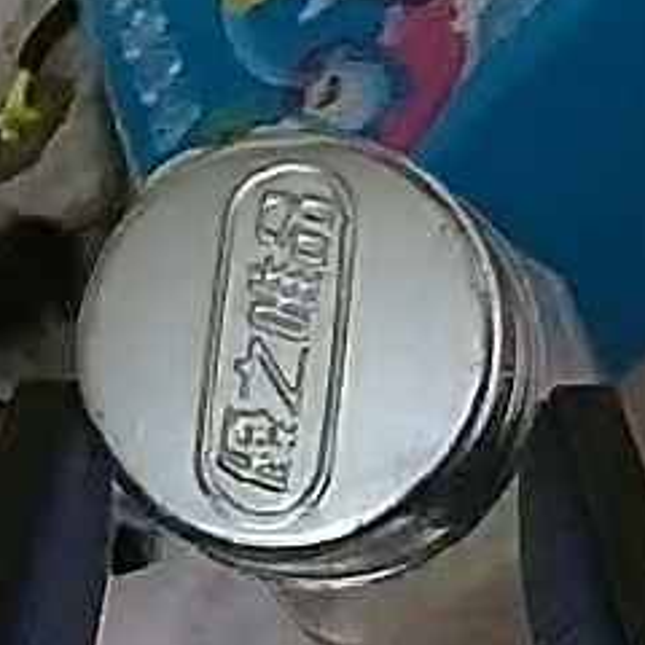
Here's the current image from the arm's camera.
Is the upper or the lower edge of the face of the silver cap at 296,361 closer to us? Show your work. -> Normal (right, down, forward): (-0.16, -0.28, -0.94)
Result: the lower edge
